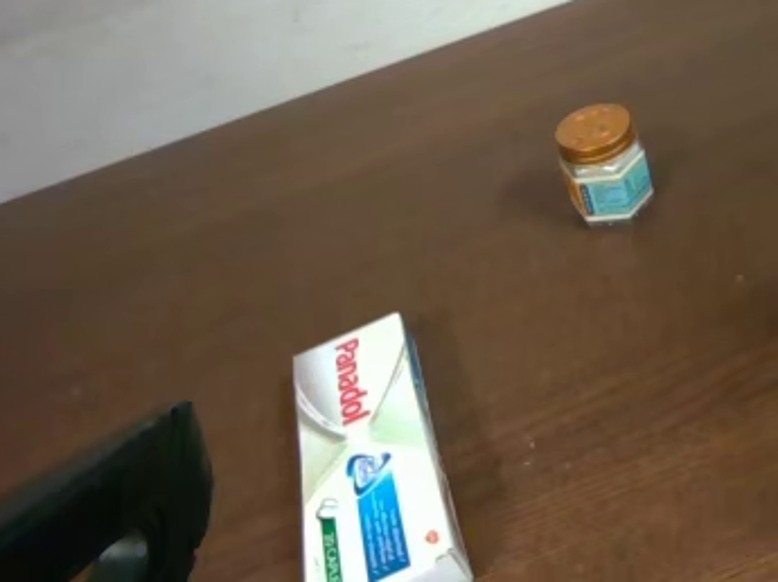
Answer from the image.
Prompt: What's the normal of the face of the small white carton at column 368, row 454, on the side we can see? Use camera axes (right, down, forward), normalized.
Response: [-0.40, -0.69, -0.61]

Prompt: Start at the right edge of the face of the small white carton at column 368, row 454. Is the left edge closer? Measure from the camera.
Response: Nope

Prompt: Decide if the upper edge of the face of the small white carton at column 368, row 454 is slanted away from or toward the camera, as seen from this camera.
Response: Away from the camera

